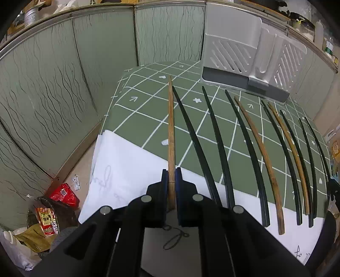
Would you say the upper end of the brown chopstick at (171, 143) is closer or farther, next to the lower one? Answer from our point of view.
farther
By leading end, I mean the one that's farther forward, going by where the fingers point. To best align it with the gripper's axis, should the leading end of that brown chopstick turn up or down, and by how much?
turn it 35° down
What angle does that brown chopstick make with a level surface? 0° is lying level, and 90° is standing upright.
3°
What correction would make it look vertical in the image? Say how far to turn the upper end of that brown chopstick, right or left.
turn it 1° right
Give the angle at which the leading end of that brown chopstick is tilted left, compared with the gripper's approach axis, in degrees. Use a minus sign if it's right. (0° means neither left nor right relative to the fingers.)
0
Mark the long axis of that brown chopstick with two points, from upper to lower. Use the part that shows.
(170, 75) and (171, 211)
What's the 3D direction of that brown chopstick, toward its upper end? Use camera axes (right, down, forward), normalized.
(0.00, -0.75, 0.67)
